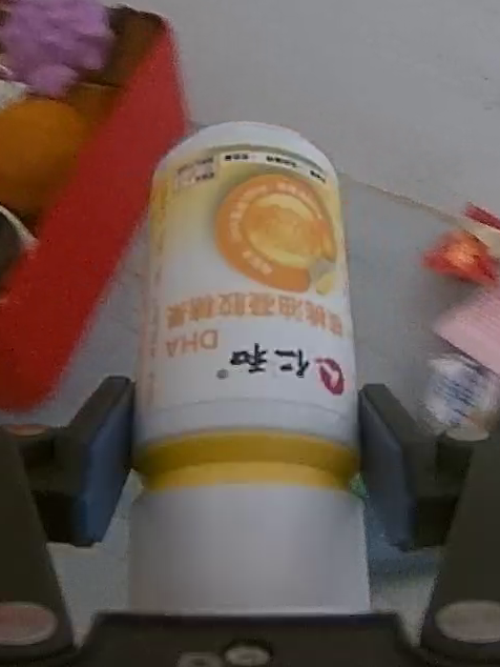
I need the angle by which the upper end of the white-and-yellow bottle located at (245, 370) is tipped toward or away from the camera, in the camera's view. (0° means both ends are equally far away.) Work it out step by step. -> Ends: upper (244, 122); lower (245, 616)
Axis, lower to upper (right, down, forward): (0.00, -0.88, 0.47)
Result: Away by 28 degrees
